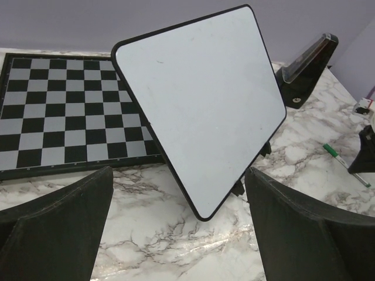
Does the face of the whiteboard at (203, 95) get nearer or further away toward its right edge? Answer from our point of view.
Further away

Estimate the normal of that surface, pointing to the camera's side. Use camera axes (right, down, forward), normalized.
(0.68, -0.09, -0.73)

